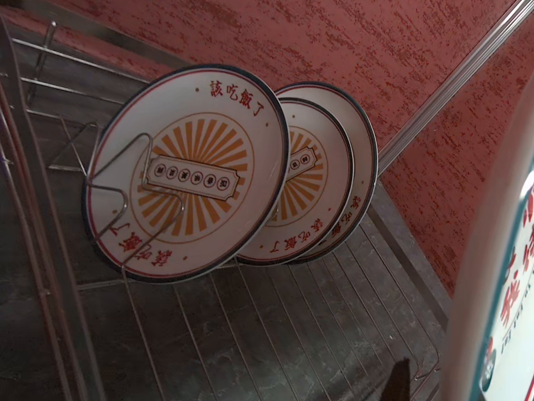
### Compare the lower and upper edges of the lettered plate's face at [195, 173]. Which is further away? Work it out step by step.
Normal (right, down, forward): x=-0.52, y=-0.27, z=-0.81
Result: upper

